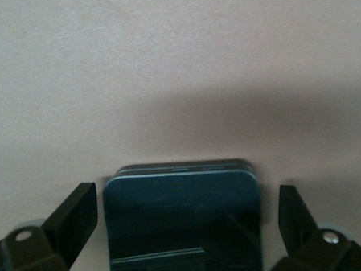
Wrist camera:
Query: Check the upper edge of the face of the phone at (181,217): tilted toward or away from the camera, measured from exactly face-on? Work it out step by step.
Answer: Normal (right, down, forward): x=-0.12, y=0.24, z=-0.96
Result: toward
